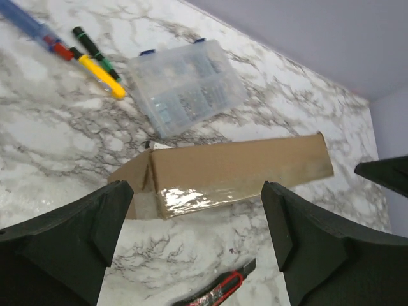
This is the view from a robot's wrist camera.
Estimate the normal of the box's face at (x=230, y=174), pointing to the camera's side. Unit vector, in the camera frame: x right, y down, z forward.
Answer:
x=0.50, y=-0.27, z=-0.82
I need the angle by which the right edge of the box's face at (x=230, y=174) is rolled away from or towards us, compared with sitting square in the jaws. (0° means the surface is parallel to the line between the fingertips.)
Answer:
Away by 30°
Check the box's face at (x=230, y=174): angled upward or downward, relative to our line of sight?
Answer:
Up
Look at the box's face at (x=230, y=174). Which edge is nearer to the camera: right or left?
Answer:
Left
